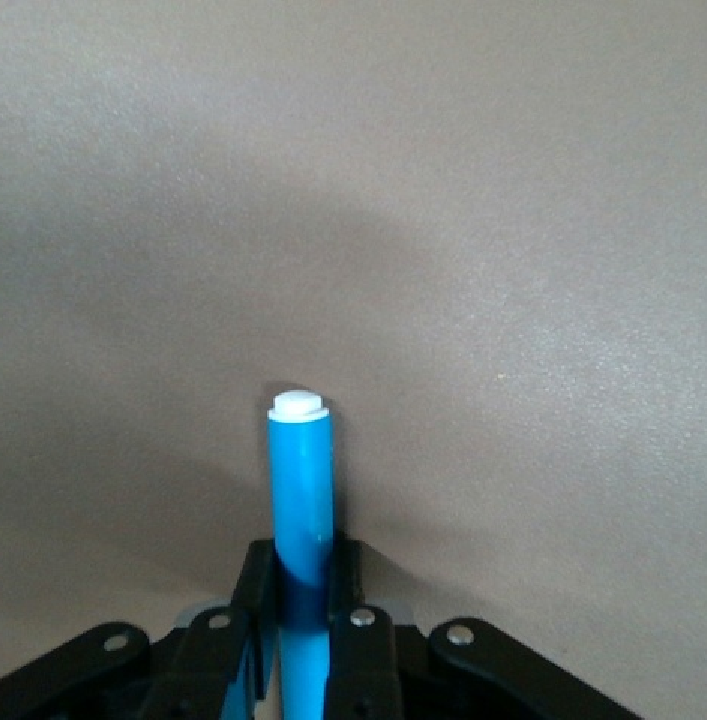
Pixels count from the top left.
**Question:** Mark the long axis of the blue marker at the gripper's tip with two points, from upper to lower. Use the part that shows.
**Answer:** (x=301, y=390) and (x=304, y=719)

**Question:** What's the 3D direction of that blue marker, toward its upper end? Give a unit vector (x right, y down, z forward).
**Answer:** [0.01, -0.99, -0.15]

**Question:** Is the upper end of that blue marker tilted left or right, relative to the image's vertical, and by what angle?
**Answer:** 0 degrees.

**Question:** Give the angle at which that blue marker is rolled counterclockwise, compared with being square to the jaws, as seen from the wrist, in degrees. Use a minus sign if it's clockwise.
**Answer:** -1

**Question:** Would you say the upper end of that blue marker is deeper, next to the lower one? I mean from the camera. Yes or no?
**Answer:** No.

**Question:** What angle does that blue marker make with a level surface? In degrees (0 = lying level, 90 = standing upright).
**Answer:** 2 degrees.

